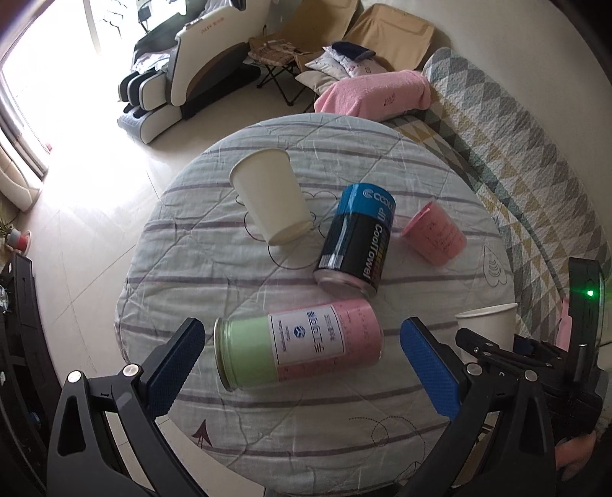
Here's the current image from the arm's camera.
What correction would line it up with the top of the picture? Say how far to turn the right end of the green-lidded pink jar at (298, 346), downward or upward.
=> Turn it 11 deg down.
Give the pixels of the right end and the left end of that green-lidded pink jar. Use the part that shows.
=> (380, 326) and (215, 358)
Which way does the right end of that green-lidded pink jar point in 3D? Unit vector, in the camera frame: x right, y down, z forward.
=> x=0.97, y=-0.15, z=0.17
